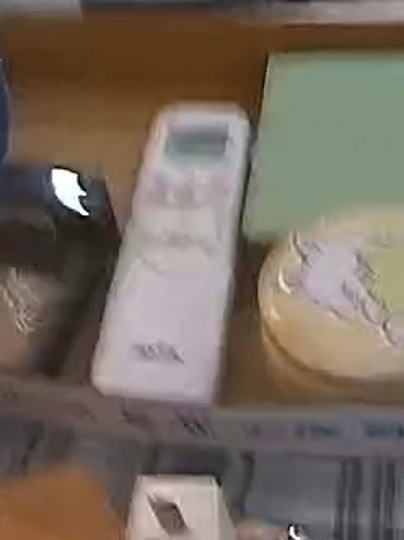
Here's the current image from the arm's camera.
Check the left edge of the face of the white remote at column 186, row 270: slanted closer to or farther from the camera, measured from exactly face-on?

farther

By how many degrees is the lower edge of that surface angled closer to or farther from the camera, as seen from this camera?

closer by 39°

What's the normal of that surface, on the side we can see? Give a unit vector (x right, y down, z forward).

[-0.15, -0.62, -0.77]

